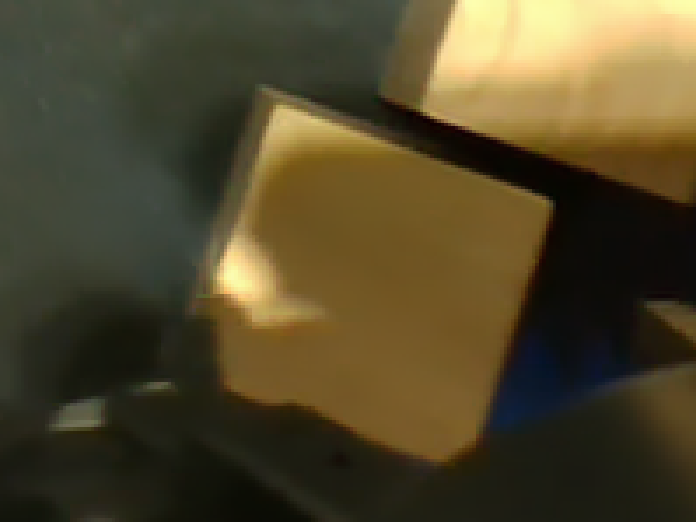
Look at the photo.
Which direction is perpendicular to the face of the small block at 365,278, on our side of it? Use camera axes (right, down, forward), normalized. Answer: [0.12, 0.16, -0.98]
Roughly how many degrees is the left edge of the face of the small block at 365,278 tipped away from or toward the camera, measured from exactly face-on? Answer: 7 degrees toward the camera
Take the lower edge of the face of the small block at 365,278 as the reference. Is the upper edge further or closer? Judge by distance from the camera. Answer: closer
